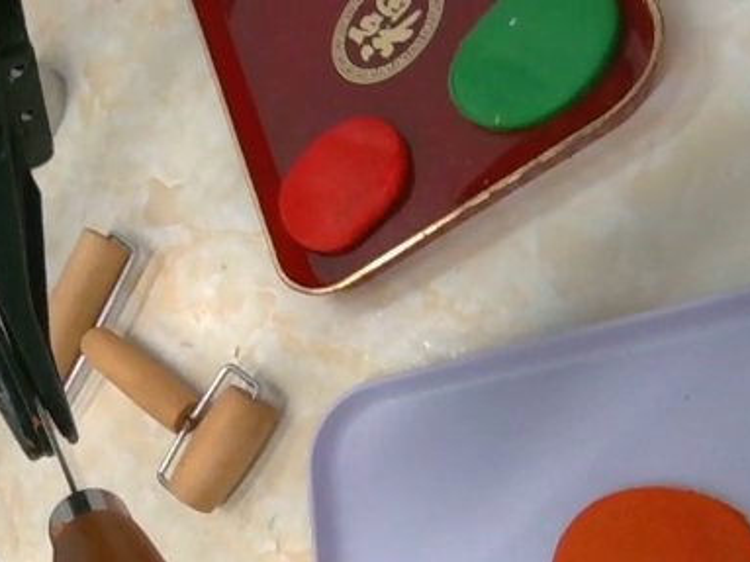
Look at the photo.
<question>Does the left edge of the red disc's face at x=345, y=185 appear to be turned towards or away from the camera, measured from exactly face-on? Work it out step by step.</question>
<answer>Normal (right, down, forward): (-0.44, -0.31, -0.84)
Result: Away from the camera.</answer>
